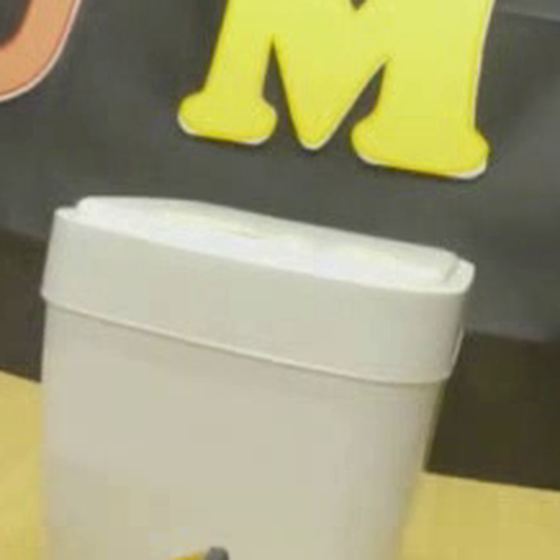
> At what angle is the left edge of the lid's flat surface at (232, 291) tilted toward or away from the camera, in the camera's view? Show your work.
Normal (right, down, forward): [-0.25, 0.13, -0.96]
Result: 18 degrees away from the camera
